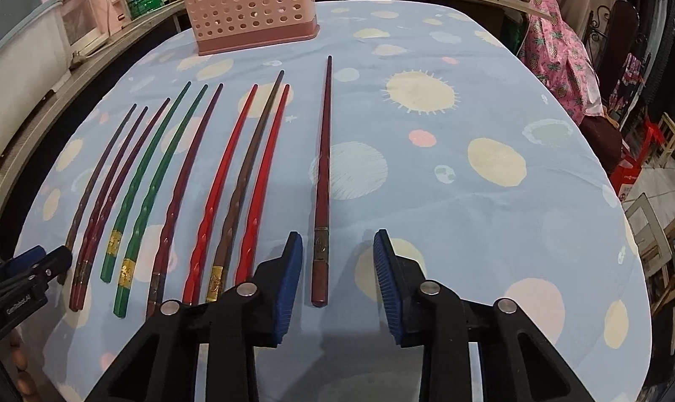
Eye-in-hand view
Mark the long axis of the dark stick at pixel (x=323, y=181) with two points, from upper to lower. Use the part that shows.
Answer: (x=329, y=55) and (x=319, y=306)
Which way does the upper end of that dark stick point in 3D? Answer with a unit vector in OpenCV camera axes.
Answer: (0.00, -0.84, 0.55)
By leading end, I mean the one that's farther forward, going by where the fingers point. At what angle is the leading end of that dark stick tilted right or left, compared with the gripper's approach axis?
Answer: 0°
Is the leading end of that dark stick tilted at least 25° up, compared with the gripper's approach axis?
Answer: yes
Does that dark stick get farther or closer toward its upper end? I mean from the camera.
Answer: farther
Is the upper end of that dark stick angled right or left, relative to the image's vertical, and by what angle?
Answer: right by 2°
